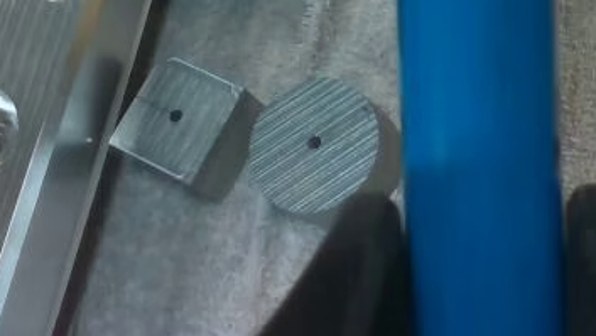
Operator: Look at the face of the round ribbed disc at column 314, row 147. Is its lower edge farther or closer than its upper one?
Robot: closer
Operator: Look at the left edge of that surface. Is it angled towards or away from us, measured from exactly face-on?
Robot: away from us
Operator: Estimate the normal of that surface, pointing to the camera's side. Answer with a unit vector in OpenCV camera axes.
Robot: [-0.39, -0.23, -0.89]
